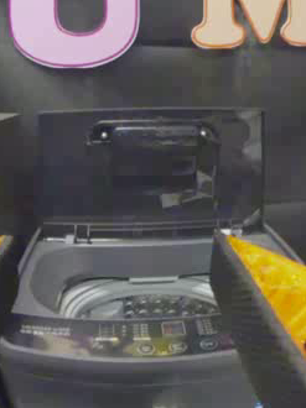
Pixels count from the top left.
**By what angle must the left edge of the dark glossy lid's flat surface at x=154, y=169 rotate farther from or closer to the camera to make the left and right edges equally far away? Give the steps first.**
Normal (right, down, forward): (0.06, 0.32, -0.95)
Result: Turn it 4° farther from the camera.

